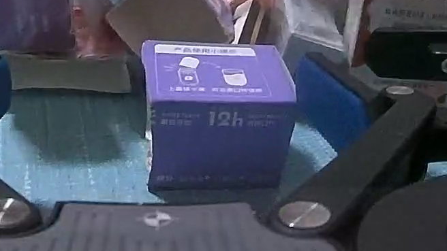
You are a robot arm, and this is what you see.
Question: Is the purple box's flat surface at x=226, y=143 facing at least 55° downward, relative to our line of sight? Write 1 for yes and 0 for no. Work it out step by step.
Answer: Normal (right, down, forward): (0.09, 0.62, -0.78)
Result: 0

